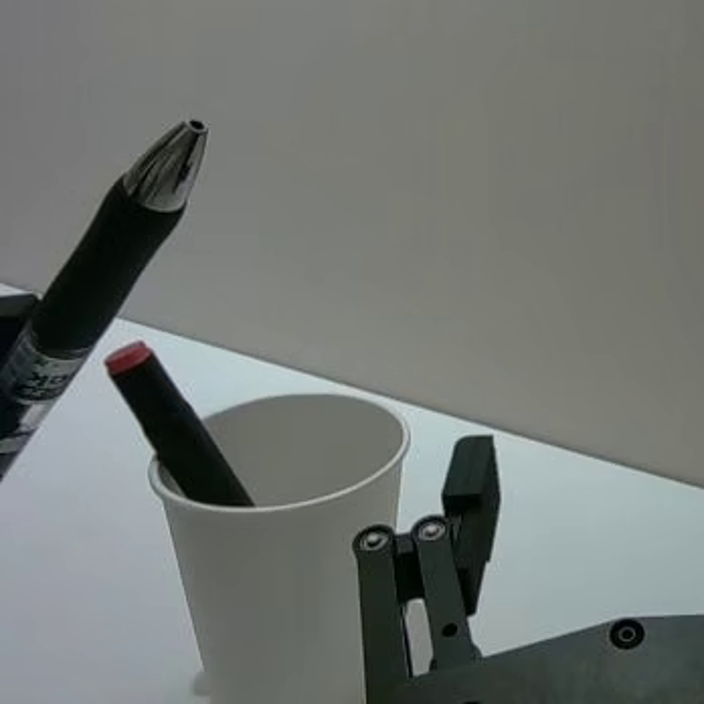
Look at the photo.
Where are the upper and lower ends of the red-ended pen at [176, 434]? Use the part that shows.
[118, 350] and [234, 516]
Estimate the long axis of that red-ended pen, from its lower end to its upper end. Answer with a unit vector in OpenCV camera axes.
[-0.48, -0.83, -0.29]
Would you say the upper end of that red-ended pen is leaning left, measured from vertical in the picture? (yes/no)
Yes
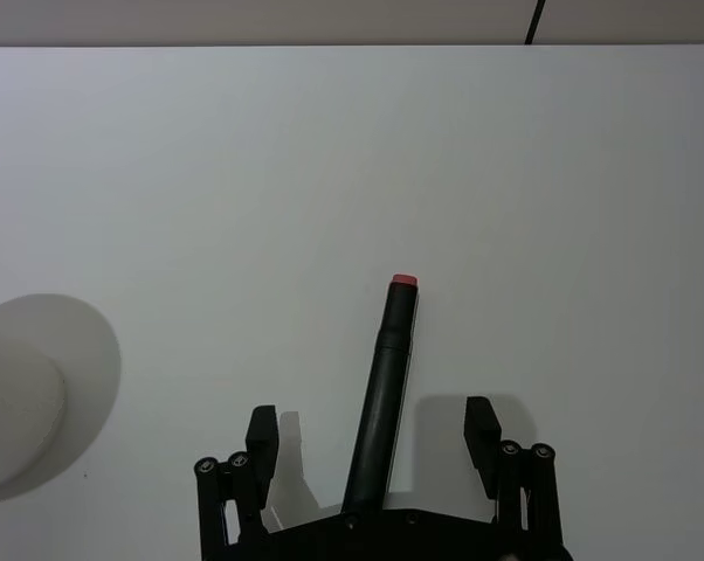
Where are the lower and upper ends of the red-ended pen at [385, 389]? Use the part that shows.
[364, 516] and [404, 275]
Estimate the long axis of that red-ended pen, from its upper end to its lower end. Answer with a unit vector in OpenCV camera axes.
[-0.20, 0.88, -0.42]
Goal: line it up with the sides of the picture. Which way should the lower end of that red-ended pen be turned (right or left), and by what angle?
Turn it right by 10 degrees
